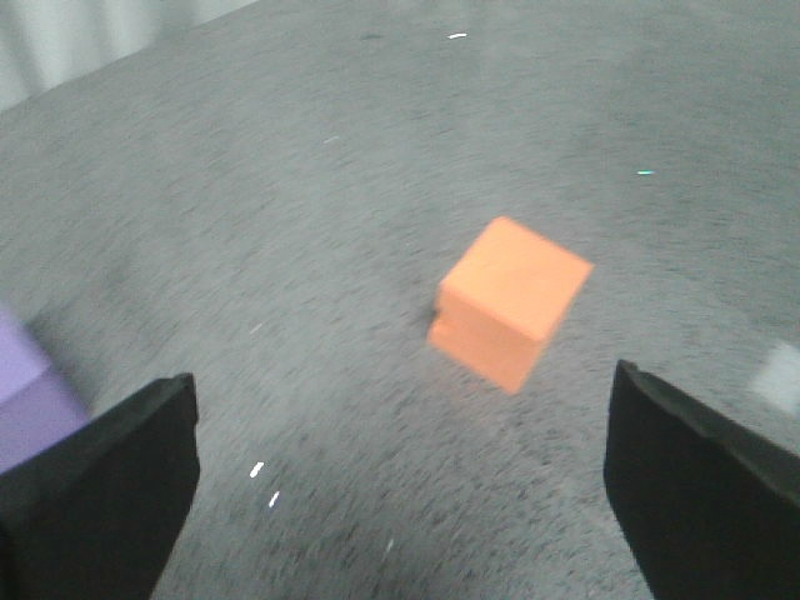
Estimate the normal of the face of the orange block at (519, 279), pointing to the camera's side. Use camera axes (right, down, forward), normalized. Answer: x=0.06, y=-0.57, z=-0.82
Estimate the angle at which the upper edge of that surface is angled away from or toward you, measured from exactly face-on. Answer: Away by 38 degrees.
